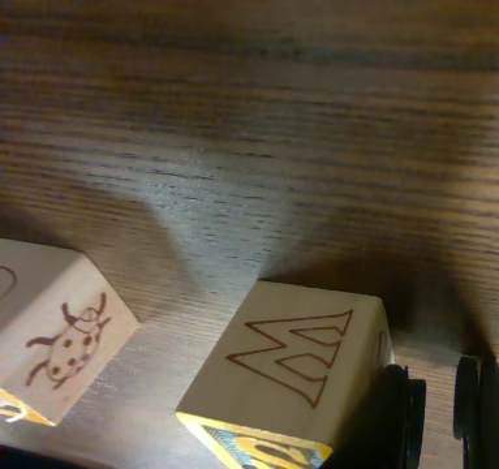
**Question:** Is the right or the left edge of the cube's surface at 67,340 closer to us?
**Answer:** Left.

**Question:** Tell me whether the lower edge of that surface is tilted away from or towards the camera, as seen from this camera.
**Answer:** Away.

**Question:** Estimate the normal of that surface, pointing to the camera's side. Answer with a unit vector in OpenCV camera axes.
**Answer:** (0.84, 0.10, -0.53)

